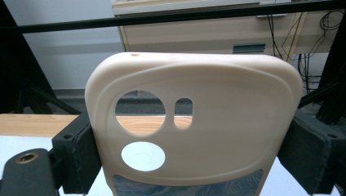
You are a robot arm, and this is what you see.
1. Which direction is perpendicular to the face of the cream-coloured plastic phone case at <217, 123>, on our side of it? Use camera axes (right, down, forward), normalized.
(0.01, 0.38, -0.92)
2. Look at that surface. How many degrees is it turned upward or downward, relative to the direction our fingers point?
Downward by 4 degrees
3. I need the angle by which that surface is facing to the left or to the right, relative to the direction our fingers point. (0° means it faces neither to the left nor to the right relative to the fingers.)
0 degrees
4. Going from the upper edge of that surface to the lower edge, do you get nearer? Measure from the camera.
Nope
